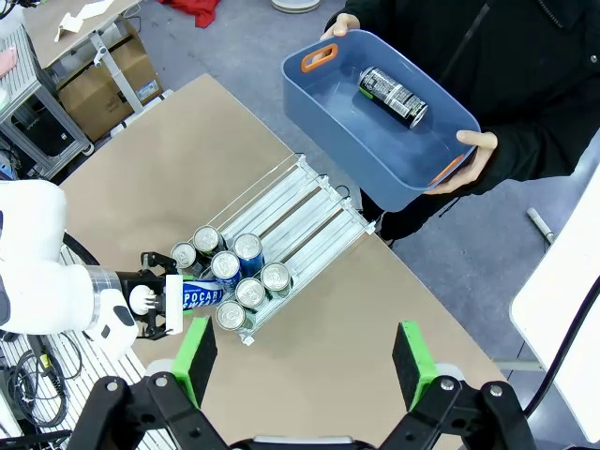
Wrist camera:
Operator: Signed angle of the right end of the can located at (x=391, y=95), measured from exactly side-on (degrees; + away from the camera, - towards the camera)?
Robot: -11
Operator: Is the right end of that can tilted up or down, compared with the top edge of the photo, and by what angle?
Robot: 38 degrees down.
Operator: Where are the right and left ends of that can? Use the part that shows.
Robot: (x=421, y=119) and (x=361, y=73)
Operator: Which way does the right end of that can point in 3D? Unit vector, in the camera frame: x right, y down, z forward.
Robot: [0.73, 0.67, -0.15]
